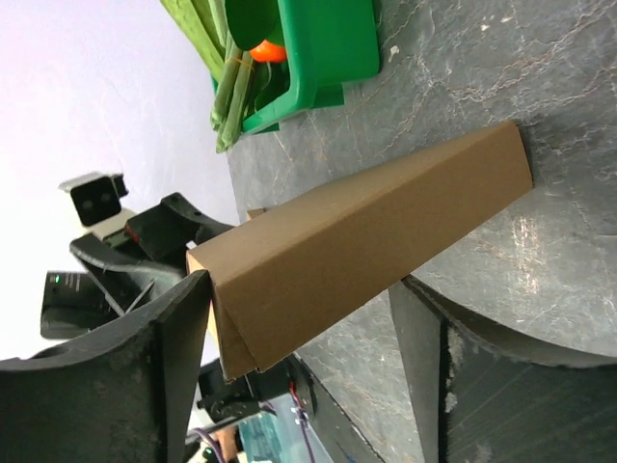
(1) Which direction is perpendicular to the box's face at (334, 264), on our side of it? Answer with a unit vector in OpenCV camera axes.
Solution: (0.39, 0.00, -0.92)
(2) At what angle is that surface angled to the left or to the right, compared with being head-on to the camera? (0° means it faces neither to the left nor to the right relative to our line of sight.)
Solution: 27 degrees right
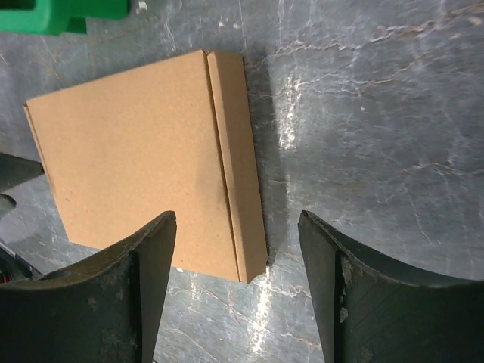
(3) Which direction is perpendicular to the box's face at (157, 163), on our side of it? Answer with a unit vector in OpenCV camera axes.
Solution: (-0.51, 0.28, -0.81)
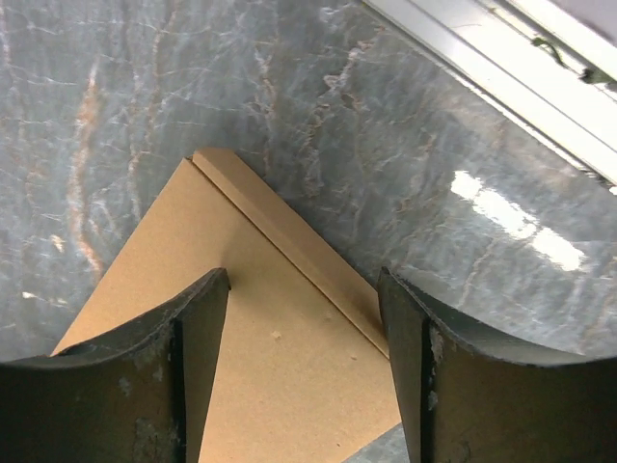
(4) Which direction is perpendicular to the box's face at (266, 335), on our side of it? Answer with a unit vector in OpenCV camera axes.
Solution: (-0.22, 0.29, -0.93)
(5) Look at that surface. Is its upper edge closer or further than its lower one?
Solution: Closer
